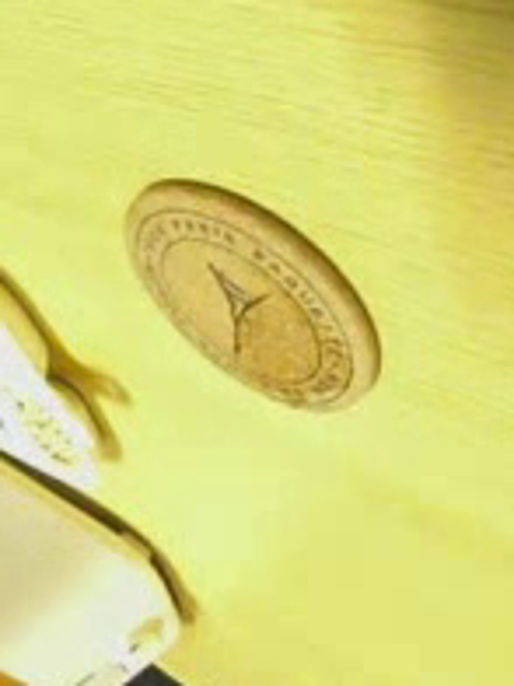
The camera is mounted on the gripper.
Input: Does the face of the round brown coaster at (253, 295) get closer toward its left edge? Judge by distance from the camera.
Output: nope
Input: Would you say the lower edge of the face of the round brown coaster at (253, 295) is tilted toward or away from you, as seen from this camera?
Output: away
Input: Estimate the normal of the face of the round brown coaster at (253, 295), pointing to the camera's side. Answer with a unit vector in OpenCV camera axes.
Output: x=-0.62, y=0.66, z=-0.42
